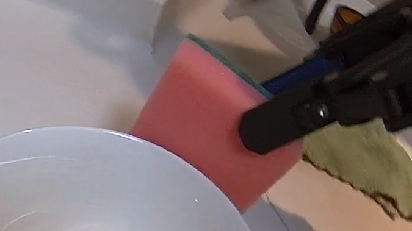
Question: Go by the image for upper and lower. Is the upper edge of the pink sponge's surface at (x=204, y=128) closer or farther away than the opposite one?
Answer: closer

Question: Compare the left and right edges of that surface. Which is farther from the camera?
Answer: the left edge

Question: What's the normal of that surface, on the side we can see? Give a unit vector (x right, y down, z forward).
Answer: x=-0.24, y=0.32, z=-0.92

